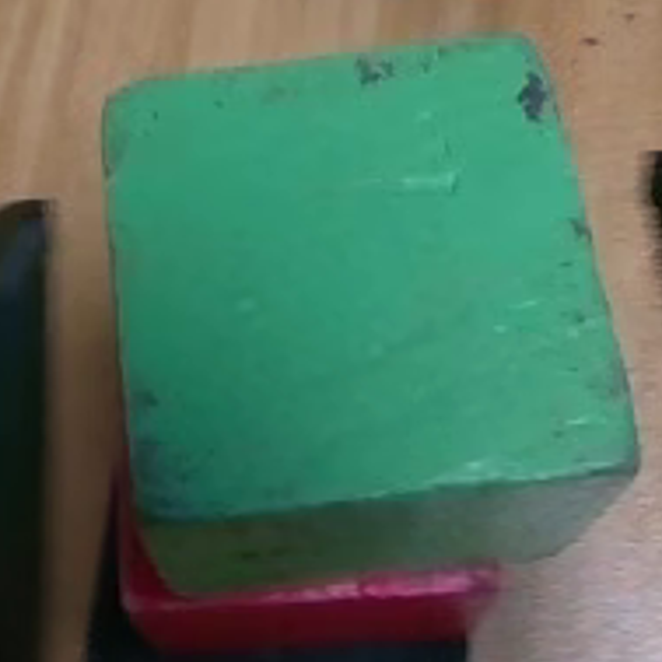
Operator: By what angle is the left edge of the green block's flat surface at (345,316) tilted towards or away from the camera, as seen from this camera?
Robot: 3° towards
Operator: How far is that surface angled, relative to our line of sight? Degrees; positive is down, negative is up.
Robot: -19
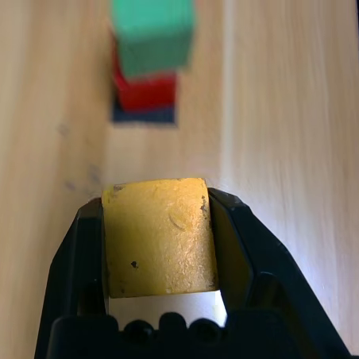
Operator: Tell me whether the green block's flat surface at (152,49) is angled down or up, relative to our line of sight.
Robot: down
